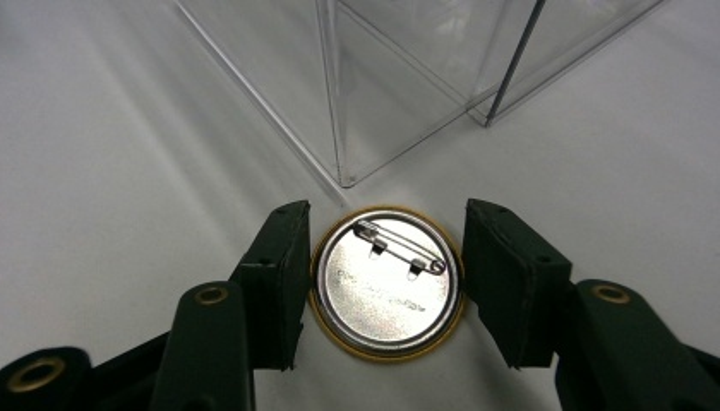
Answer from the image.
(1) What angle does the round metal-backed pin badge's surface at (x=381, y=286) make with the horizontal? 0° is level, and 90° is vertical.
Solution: 2°.
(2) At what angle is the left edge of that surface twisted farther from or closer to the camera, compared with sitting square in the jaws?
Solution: 2° farther.
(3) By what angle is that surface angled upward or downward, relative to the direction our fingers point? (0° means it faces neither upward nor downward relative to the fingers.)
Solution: 44° up.
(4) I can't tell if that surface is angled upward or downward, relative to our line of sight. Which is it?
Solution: Up.
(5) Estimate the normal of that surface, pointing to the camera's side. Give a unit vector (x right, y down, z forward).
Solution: (-0.02, -0.45, -0.89)
